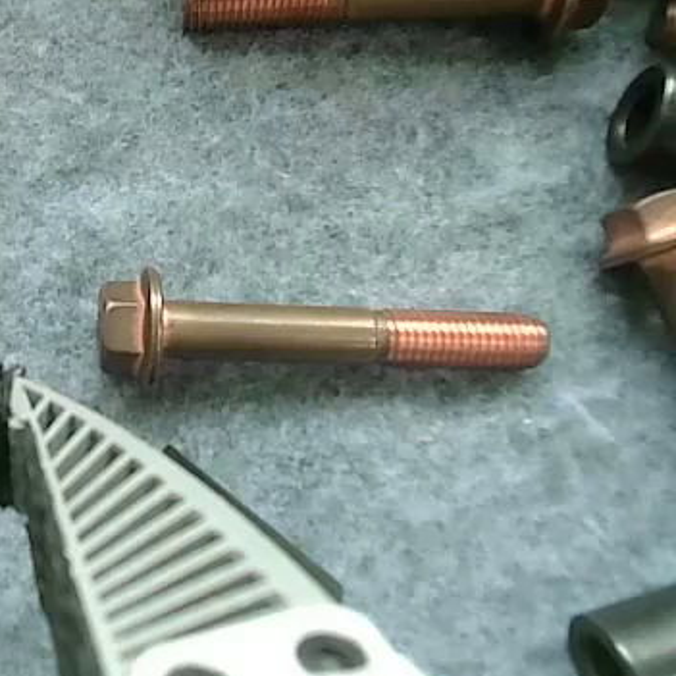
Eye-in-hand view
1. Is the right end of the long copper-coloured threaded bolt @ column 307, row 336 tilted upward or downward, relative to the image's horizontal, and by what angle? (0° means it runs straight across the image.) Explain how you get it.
Ends: right column 548, row 344; left column 99, row 328
Result: Downward by 2 degrees
